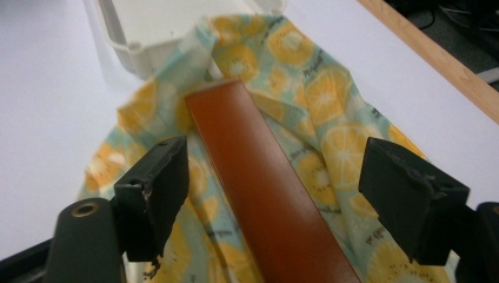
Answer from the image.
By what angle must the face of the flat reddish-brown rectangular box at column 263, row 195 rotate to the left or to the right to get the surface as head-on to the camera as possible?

Turn it left by 6 degrees

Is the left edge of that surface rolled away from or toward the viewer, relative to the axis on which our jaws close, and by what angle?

Toward by 3 degrees

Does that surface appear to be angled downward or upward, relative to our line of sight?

Up

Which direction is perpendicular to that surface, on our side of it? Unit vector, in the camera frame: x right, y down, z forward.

x=0.06, y=-0.50, z=-0.86

